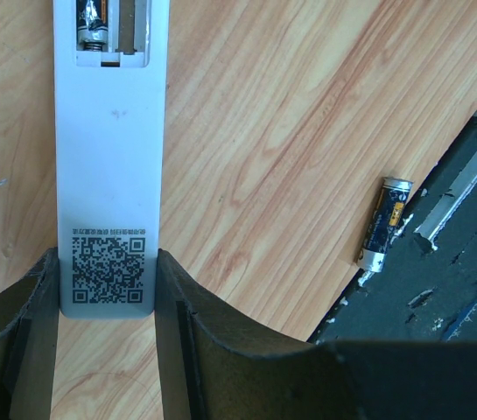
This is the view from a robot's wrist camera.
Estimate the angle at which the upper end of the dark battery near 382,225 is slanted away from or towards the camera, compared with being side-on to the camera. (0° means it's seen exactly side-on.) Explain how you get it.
Ends: upper 398,179; lower 367,270
Axis, lower to upper (right, down, forward): (0.23, -0.96, -0.15)
Result: 6 degrees towards the camera
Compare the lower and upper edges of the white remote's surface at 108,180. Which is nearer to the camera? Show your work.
Normal (right, down, forward): (0.38, 0.22, -0.90)
Result: The upper edge
